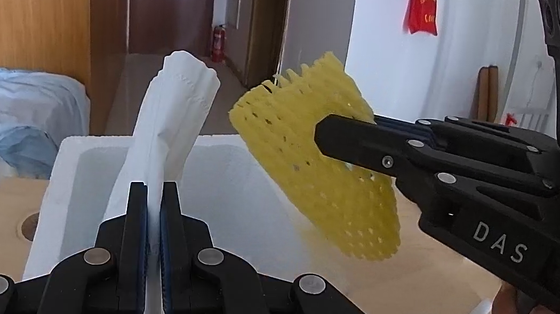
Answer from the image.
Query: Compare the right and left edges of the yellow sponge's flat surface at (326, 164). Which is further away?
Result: the left edge
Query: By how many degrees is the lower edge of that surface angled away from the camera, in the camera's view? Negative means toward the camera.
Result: 22
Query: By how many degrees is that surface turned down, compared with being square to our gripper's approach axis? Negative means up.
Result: 2
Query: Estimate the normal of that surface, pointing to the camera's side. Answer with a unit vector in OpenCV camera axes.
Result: x=-0.30, y=0.35, z=-0.89
